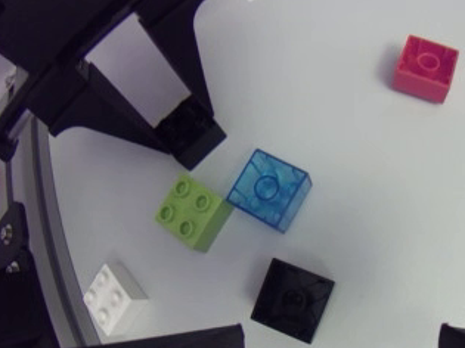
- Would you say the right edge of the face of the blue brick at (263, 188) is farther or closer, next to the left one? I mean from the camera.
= Closer
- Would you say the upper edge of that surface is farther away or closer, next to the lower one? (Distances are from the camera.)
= Farther away
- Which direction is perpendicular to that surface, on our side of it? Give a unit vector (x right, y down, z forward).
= [-0.23, -0.31, -0.92]
